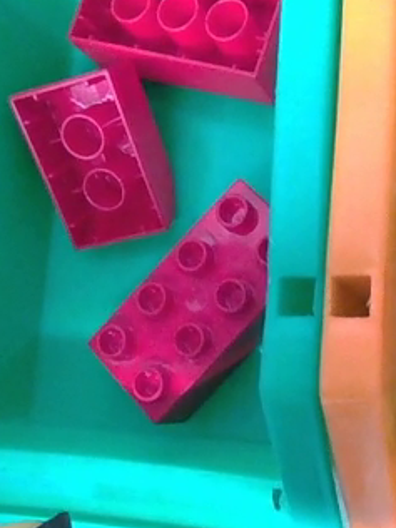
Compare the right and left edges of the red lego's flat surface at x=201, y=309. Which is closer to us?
Right.

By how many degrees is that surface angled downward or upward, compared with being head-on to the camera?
Up by 9 deg.

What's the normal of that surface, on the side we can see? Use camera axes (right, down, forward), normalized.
[-0.38, -0.21, -0.90]

